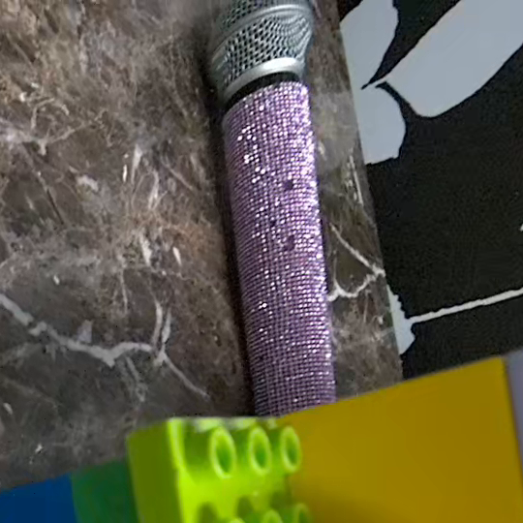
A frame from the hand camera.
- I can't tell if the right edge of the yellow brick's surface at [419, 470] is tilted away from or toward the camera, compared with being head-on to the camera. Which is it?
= Toward the camera.
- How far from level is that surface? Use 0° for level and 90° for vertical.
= 87 degrees.
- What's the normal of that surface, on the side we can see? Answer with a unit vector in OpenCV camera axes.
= (-0.34, -0.21, -0.92)
